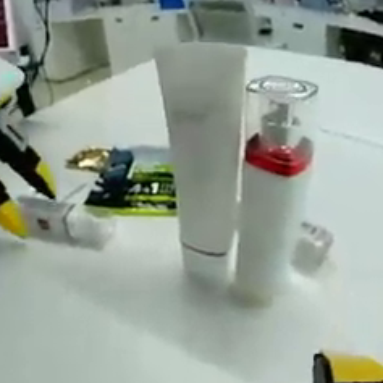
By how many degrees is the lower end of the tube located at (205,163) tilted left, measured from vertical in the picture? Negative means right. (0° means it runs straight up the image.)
-1
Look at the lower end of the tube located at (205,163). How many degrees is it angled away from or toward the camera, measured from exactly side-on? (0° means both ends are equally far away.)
29 degrees away
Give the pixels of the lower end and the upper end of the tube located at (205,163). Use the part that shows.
(203,283) and (199,43)
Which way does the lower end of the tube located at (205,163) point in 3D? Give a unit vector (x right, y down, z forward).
[0.02, 0.86, 0.50]
